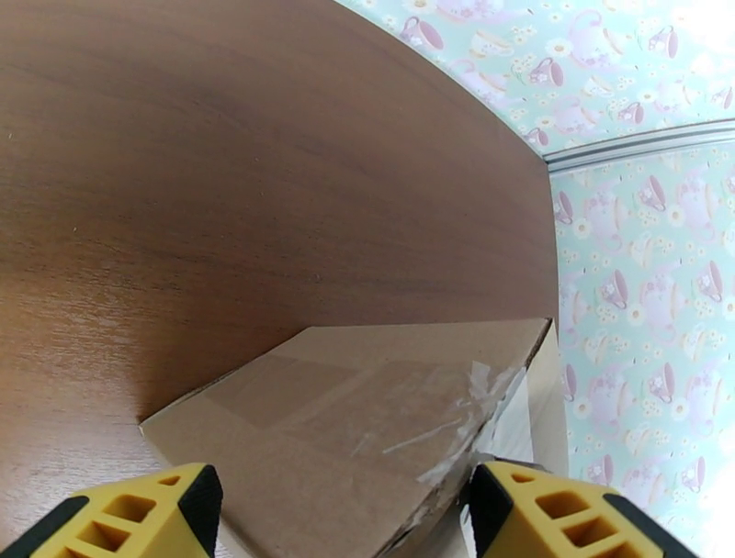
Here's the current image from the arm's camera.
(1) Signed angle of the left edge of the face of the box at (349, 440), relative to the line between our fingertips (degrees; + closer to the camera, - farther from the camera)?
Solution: -20
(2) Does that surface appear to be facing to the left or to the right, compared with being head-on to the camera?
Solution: Left.
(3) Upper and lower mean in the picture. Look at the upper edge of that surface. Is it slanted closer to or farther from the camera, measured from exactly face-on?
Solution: Farther.
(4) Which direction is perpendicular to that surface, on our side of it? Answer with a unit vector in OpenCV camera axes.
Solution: [-0.33, -0.93, -0.19]
